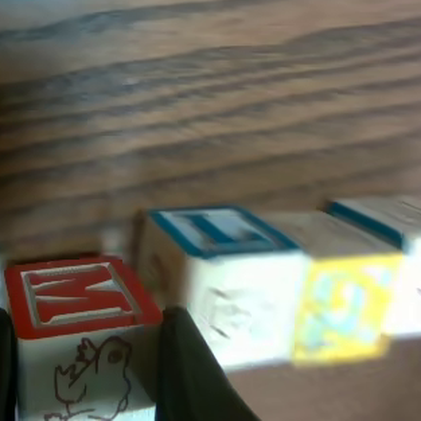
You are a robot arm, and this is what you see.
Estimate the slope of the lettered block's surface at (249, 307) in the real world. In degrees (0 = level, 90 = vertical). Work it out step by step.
Normal (right, down, forward): (0.49, 0.35, -0.80)
Up: (0.49, 0.36, -0.80)
Result: 1°.
